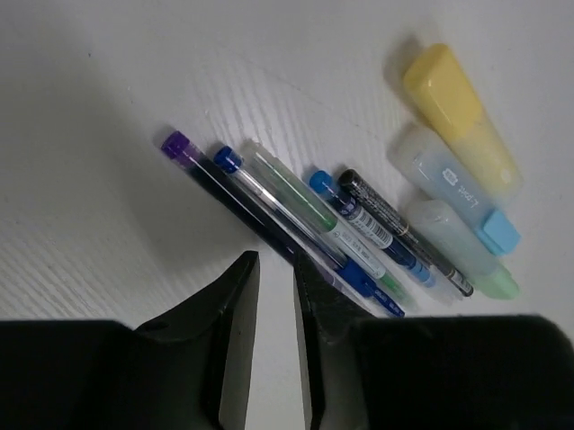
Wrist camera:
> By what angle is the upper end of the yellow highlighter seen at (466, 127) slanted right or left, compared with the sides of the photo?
33 deg left
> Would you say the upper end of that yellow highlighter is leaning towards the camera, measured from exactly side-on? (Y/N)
Y
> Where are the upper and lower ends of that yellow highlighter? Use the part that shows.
(419, 55) and (514, 201)
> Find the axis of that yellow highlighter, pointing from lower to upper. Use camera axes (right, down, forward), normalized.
(-0.69, -0.46, -0.57)
